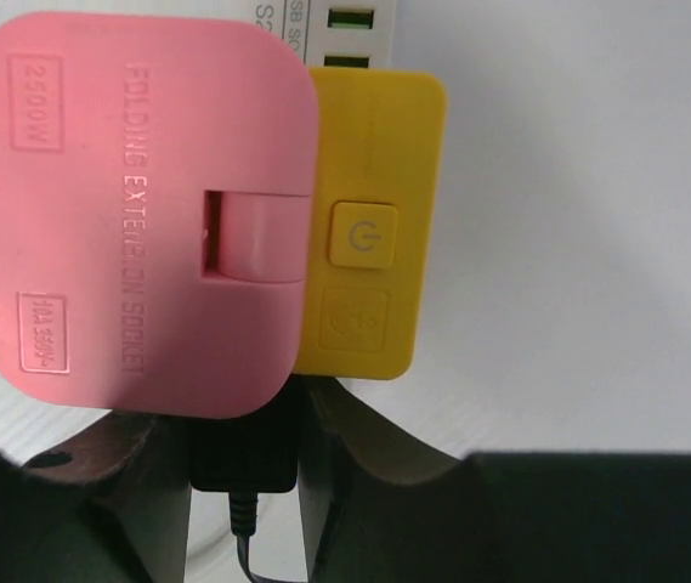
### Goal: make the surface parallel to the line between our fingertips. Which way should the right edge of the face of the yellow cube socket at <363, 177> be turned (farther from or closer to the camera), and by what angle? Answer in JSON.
{"turn": "farther", "degrees": 2}

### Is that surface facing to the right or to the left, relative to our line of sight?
Right.

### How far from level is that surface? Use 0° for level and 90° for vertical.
5 degrees.

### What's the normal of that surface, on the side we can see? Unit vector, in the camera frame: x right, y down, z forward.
[0.14, 0.23, -0.96]

